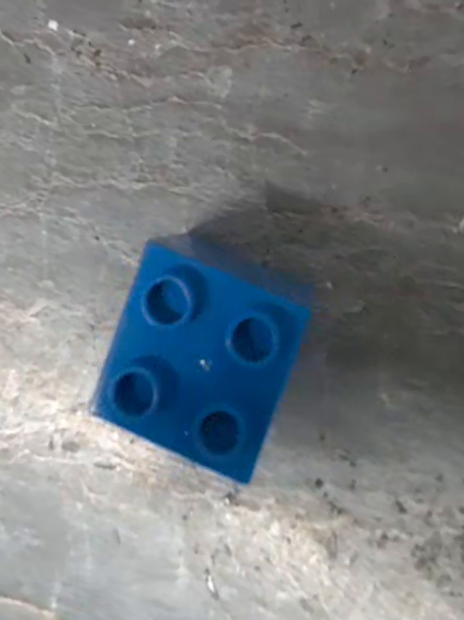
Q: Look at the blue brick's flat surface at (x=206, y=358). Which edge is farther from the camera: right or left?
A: Left
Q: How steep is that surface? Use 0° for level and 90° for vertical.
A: 2 degrees
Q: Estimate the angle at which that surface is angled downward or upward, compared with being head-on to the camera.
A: 11 degrees down
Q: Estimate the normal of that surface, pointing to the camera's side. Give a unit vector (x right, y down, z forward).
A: [-0.11, 0.13, -0.99]
